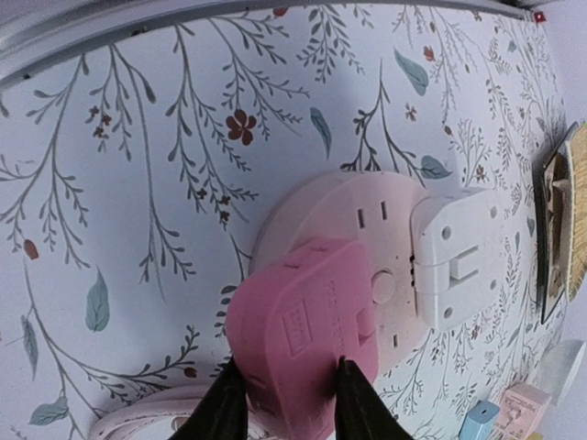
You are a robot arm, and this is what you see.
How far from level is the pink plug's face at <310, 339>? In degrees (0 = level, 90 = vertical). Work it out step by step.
Normal (right, down, forward): [0.69, -0.02, -0.72]
Up: [0.44, 0.11, -0.89]
Result: 19 deg

